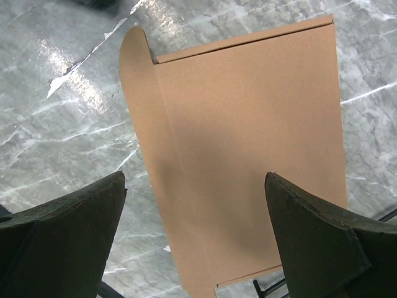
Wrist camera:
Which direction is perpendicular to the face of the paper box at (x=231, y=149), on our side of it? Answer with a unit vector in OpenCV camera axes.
x=0.10, y=0.25, z=-0.96
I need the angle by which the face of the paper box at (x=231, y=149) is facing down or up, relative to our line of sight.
Down by 15 deg
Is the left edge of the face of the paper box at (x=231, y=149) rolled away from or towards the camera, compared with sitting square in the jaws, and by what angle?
Towards the camera by 7 deg
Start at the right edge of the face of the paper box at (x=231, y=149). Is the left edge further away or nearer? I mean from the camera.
Nearer
